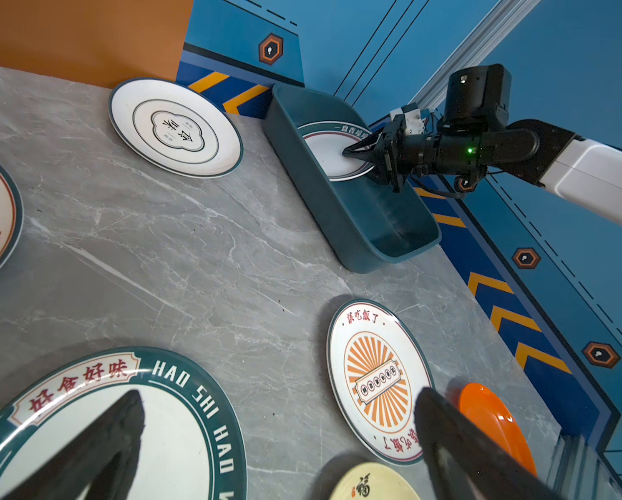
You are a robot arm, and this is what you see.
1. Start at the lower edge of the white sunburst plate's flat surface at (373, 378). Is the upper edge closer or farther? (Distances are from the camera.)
Farther.
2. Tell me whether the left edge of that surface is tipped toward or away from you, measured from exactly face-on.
Toward.
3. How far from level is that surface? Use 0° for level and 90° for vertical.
1°.
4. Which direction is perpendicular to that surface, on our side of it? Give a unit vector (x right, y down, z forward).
(0.57, -0.50, -0.65)
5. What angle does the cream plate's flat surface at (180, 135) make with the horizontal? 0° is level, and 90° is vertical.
1°.
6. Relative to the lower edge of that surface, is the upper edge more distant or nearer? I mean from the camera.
More distant.
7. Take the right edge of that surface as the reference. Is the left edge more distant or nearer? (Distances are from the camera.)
Nearer.
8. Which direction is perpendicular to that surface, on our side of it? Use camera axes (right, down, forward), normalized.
(0.57, -0.50, -0.66)
